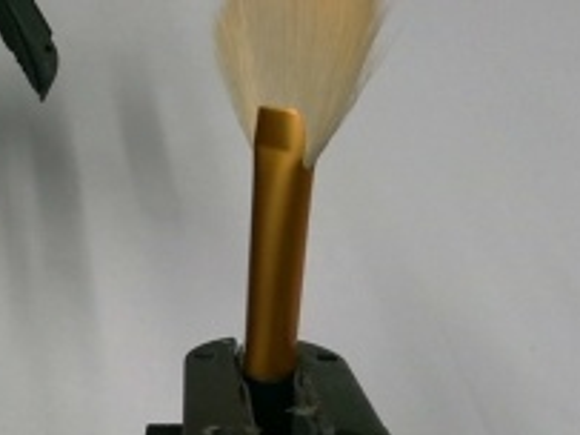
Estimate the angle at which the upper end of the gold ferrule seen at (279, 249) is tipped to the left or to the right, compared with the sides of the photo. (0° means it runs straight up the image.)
To the right by 4°.
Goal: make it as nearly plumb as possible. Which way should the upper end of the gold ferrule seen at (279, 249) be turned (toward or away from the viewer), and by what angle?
Turn it toward the viewer by 32°.
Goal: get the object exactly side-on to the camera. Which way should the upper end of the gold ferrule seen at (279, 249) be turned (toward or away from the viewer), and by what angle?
Turn it away from the viewer by 18°.
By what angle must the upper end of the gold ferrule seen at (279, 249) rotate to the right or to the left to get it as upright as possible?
Turn it to the left by 1°.
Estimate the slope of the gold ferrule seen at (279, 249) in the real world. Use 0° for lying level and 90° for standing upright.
58°.
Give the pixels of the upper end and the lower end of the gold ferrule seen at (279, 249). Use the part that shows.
(288, 110) and (270, 380)
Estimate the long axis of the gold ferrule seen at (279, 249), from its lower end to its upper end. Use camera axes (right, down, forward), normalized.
[0.06, -0.97, -0.24]
